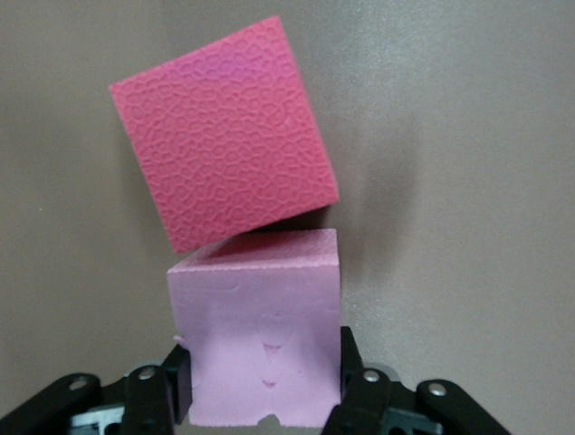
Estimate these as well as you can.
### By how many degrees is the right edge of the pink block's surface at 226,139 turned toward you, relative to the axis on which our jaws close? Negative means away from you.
6

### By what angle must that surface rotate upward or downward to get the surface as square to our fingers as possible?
Turn it 5° upward

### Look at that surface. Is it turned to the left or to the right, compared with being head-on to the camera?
To the left

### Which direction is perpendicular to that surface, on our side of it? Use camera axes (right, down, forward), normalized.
(-0.13, 0.16, -0.98)

